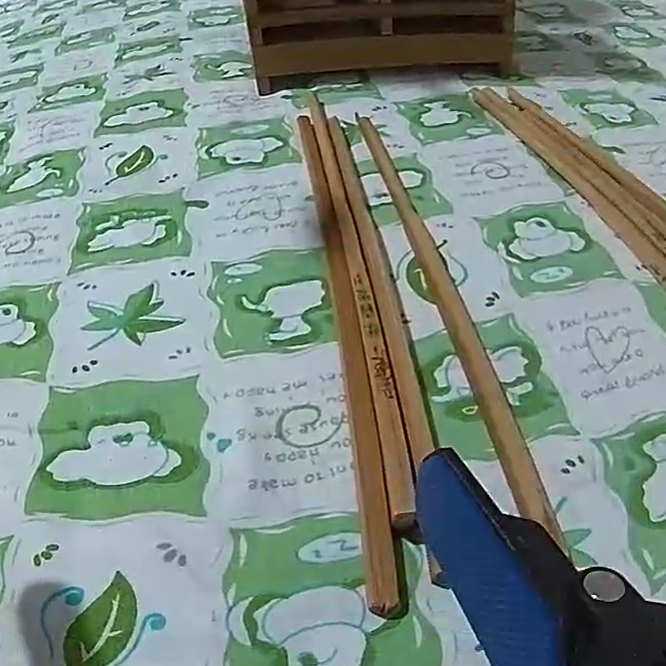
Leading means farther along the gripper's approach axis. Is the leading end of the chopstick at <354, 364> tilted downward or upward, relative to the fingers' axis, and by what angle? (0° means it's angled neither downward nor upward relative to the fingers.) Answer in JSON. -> {"direction": "up", "degrees": 26}
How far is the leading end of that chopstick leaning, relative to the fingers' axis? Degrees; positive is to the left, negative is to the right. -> -6
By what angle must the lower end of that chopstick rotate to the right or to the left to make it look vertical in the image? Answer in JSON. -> {"turn": "left", "degrees": 8}
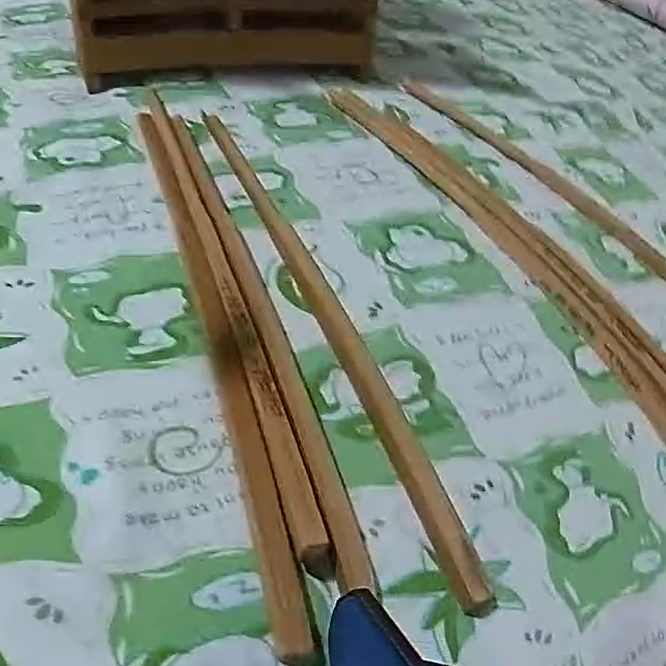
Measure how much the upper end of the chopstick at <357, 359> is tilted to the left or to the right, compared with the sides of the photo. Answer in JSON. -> {"direction": "left", "degrees": 29}
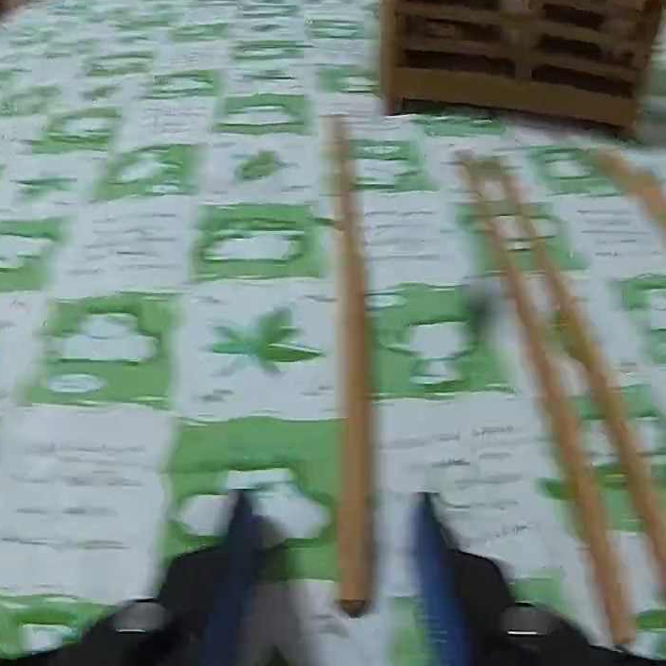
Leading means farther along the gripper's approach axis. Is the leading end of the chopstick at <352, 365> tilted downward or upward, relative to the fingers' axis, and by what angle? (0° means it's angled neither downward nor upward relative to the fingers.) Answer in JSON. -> {"direction": "up", "degrees": 34}
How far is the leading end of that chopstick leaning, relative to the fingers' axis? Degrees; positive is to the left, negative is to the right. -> 0
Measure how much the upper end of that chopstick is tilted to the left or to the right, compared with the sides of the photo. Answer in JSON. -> {"direction": "left", "degrees": 2}
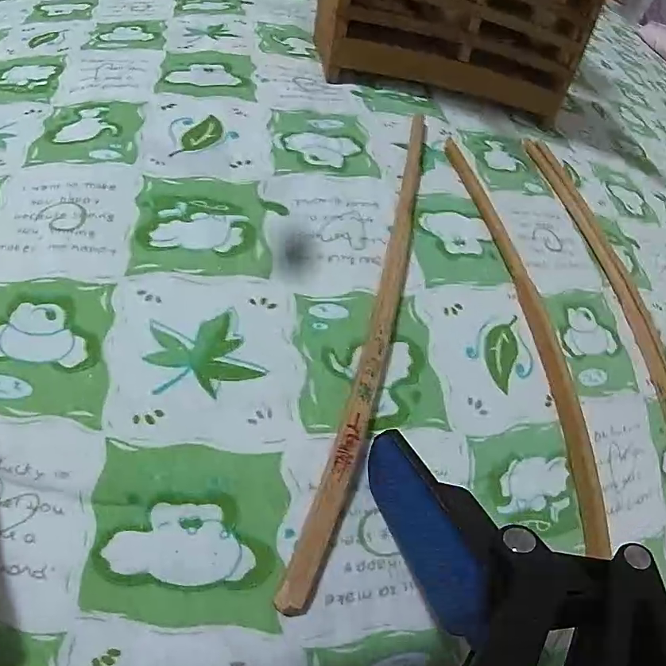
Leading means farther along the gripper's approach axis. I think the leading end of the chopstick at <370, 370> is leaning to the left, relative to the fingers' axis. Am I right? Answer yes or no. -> No
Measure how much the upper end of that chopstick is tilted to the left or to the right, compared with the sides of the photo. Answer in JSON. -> {"direction": "right", "degrees": 15}
